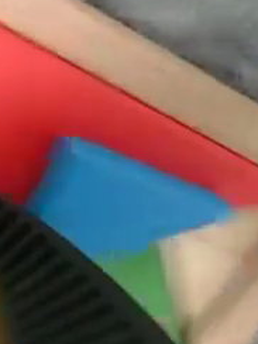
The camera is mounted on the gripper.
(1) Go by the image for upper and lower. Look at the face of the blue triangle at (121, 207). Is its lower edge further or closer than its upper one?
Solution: Further.
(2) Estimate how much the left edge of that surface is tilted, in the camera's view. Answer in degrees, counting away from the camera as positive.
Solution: -7
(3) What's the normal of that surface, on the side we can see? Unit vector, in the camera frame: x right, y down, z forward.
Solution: (0.11, 0.61, -0.78)
